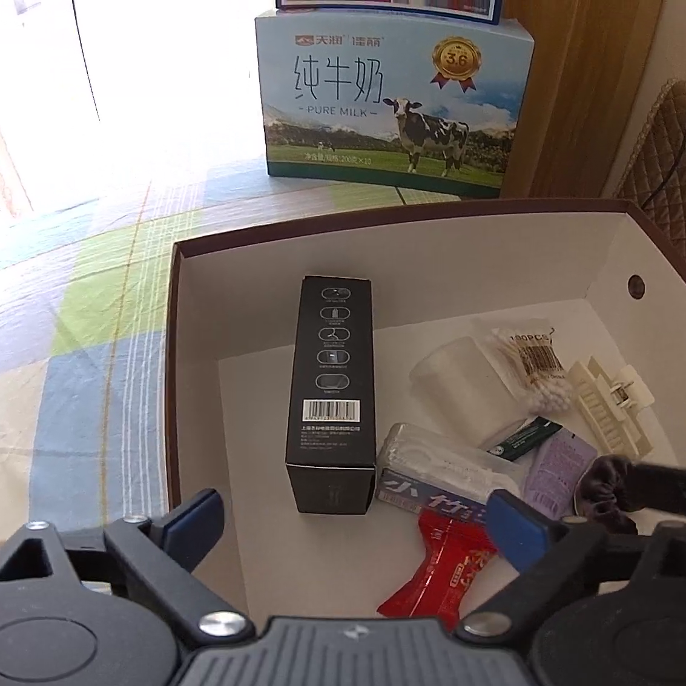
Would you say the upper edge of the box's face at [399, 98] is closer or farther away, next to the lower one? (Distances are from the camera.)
Closer
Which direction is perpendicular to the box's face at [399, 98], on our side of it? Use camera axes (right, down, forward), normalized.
(-0.18, 0.75, -0.63)
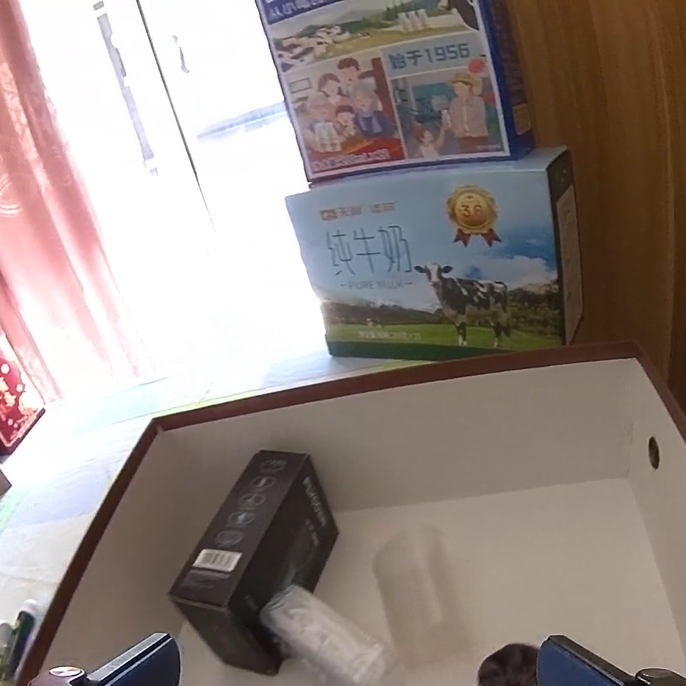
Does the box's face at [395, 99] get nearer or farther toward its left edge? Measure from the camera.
Farther
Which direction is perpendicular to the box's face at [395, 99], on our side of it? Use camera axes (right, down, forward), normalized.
(-0.47, 0.47, -0.75)
